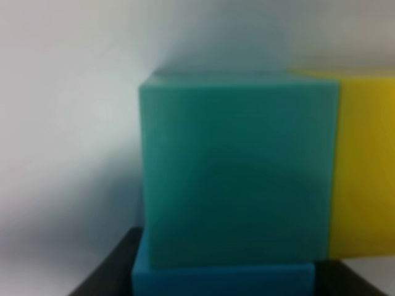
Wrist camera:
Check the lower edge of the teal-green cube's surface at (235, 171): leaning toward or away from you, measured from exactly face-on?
away from me
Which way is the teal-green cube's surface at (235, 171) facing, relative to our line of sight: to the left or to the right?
to the right
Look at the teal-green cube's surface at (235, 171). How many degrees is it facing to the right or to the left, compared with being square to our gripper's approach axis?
4° to the right
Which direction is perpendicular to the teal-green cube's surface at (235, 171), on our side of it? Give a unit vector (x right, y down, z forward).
x=0.10, y=0.31, z=-0.95
